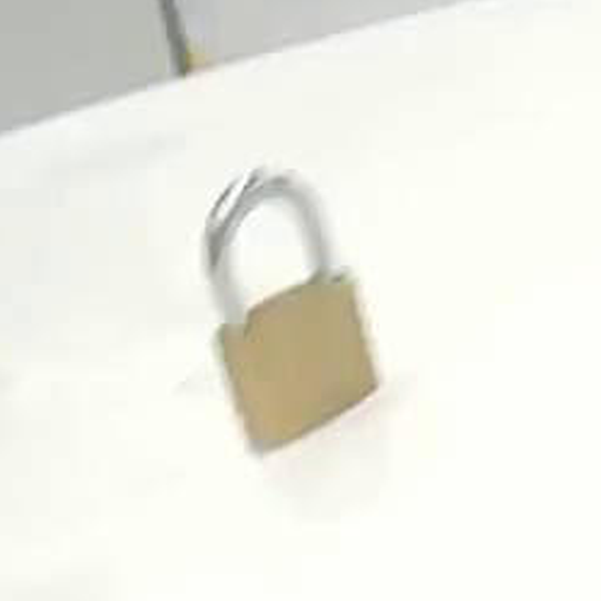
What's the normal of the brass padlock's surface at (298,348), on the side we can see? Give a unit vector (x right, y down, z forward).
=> x=0.46, y=0.10, z=-0.88
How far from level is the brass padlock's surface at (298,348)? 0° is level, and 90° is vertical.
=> 79°
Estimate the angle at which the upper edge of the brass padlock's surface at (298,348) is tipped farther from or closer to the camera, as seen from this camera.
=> 8° closer to the camera
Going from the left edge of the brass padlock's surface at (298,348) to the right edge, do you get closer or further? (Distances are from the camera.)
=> further
